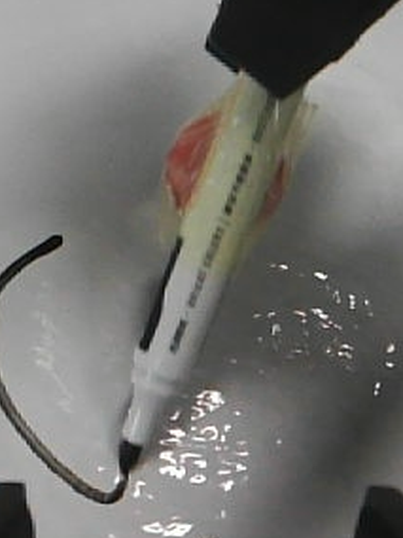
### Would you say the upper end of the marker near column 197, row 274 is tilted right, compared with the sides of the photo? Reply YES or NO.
YES

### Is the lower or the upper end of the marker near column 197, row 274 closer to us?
The upper end

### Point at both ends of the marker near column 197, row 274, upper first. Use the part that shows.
column 273, row 77 and column 121, row 470

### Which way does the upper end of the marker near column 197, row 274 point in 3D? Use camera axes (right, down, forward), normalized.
[0.35, -0.91, -0.23]

